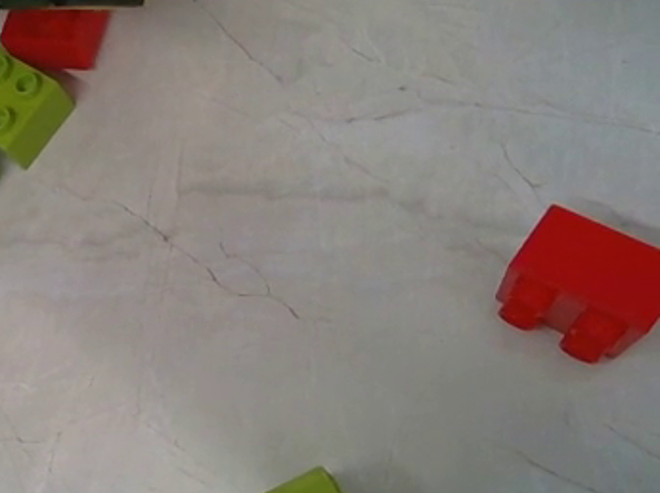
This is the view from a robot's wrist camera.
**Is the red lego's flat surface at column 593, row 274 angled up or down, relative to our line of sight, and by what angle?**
17° up

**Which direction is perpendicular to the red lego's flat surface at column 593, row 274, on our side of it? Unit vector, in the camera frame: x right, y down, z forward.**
(-0.10, -0.32, -0.94)

